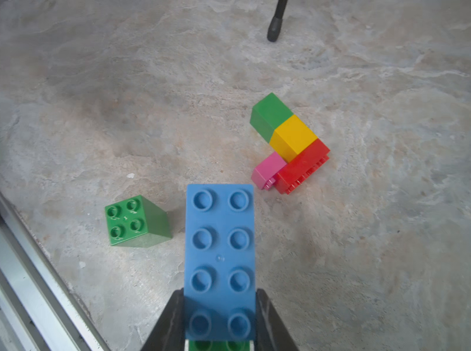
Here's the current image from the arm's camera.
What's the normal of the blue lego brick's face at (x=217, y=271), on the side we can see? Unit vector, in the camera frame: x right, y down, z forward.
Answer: [0.06, -0.22, -0.97]
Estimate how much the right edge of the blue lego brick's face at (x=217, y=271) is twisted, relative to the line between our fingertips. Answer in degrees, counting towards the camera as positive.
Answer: 1
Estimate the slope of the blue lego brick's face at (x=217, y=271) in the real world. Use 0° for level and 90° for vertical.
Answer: 7°
